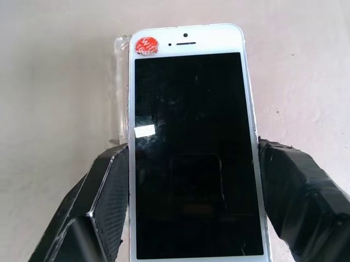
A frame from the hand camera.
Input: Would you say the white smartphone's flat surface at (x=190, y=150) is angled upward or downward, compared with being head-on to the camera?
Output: up
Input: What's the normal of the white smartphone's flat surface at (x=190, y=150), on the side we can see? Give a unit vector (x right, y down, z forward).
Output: x=-0.05, y=-0.28, z=-0.96
